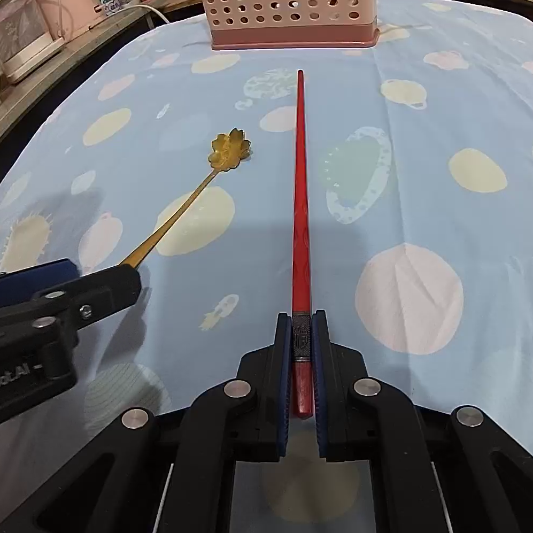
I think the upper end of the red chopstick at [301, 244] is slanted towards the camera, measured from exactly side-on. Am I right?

Nope.

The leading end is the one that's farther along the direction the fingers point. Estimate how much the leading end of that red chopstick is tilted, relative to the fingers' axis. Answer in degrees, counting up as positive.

38

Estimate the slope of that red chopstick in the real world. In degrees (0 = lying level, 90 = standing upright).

2°.

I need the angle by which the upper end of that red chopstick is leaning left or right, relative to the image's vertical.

0°.

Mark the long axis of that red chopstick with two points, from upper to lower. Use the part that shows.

[300, 70] and [302, 418]

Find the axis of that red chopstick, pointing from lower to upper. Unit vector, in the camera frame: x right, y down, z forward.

(0.06, -0.84, 0.54)

